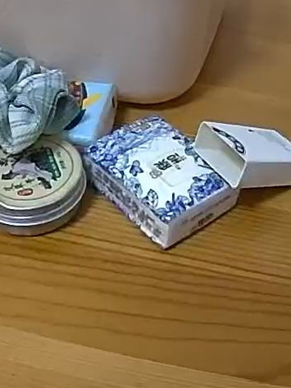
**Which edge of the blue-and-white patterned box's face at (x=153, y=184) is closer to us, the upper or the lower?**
lower

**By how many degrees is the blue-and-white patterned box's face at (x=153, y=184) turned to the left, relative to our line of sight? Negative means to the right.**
0

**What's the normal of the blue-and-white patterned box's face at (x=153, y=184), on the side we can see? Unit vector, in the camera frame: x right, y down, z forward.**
x=-0.01, y=-0.68, z=-0.73

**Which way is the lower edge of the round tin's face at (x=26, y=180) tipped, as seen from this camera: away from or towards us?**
towards

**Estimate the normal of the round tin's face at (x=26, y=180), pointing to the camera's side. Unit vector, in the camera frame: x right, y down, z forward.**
x=0.07, y=-0.66, z=-0.75

